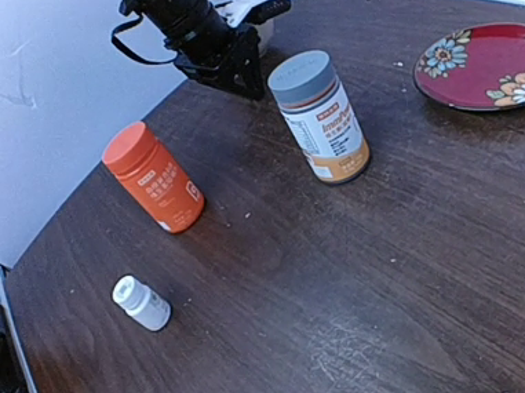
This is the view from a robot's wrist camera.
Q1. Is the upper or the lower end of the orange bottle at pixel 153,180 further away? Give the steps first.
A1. Ends: upper 117,135; lower 191,224
Axis, lower to upper (right, down, forward): [-0.48, -0.66, -0.58]
Result: lower

